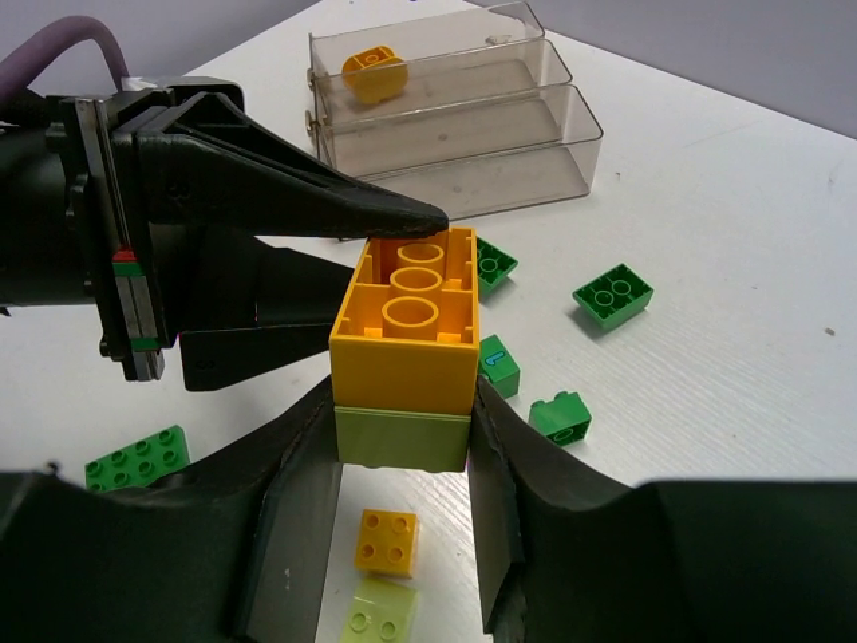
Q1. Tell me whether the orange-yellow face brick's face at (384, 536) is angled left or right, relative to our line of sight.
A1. Left

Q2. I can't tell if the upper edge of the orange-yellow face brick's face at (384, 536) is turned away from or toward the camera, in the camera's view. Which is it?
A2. Away

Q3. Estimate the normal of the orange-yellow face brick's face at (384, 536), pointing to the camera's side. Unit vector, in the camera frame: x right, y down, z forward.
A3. (-0.09, -0.53, -0.85)

